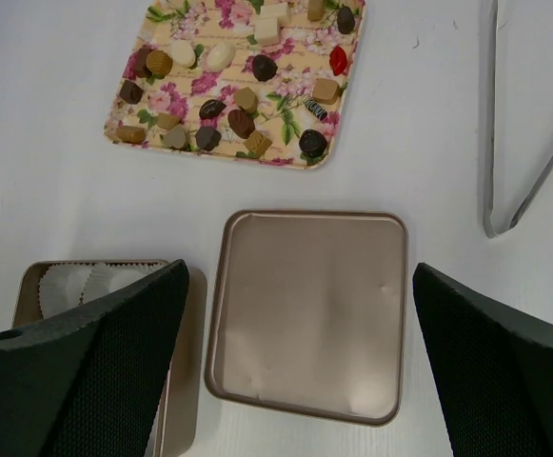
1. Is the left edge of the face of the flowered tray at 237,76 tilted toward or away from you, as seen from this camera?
away
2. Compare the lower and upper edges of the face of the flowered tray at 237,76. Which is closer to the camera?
lower
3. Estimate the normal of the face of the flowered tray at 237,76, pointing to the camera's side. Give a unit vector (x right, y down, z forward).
x=-0.33, y=-0.23, z=-0.92
